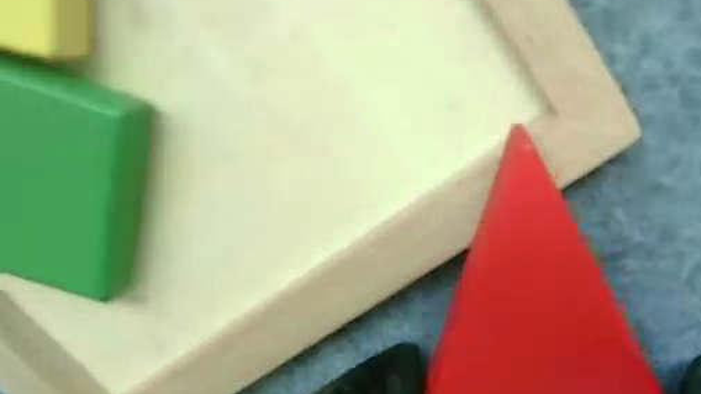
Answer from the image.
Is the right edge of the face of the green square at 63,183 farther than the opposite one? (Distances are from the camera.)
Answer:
no
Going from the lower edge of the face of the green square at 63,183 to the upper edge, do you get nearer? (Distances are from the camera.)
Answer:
yes
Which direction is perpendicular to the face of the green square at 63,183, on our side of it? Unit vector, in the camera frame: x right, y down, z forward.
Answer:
(-0.19, 0.29, -0.94)
